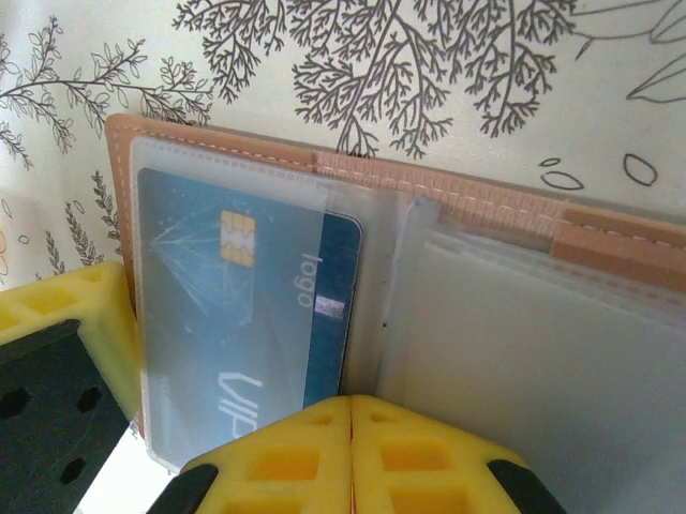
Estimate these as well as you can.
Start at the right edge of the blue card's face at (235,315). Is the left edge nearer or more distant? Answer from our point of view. More distant
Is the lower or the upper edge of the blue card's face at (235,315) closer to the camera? Upper
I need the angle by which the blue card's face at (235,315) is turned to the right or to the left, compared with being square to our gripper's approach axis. 24° left
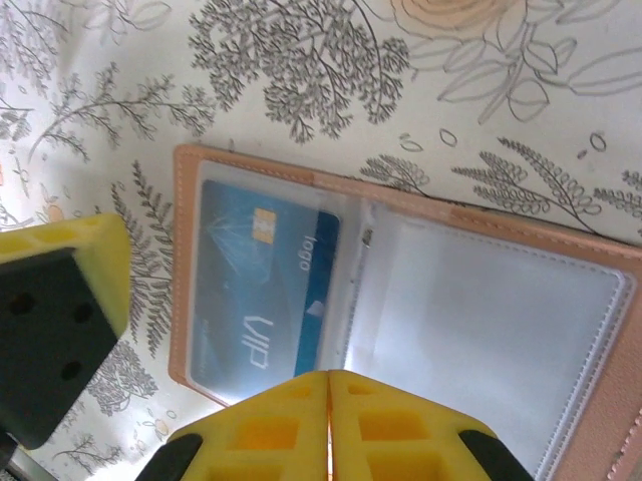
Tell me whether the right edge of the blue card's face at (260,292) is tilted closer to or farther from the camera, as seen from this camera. Closer
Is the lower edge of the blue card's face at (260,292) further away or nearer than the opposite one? Further away
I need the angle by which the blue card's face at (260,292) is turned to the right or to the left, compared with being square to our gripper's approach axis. 30° left
